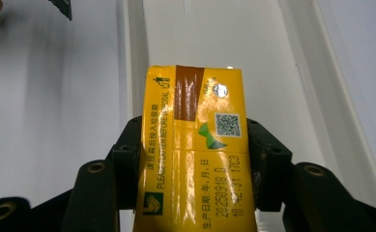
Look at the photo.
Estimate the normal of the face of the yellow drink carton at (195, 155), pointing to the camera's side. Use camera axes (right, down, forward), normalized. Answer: [0.10, -0.32, -0.94]
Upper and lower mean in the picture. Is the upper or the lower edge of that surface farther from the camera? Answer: the upper edge
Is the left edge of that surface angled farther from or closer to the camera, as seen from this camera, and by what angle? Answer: 8 degrees closer to the camera
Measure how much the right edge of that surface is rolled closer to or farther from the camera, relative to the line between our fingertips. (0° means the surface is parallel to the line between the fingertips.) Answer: 1 degree farther from the camera
